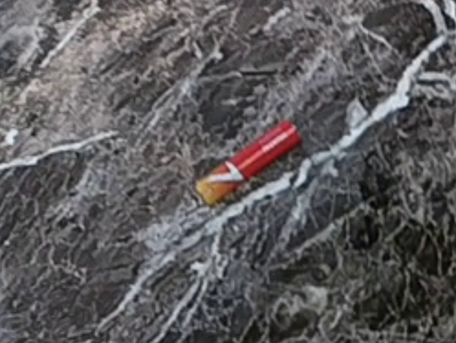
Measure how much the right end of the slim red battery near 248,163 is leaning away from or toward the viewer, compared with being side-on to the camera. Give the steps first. Ends: right 296,129; left 201,197
Axis, left to right (right, down, forward): [0.81, -0.58, 0.02]
Result: away from the viewer by 3°
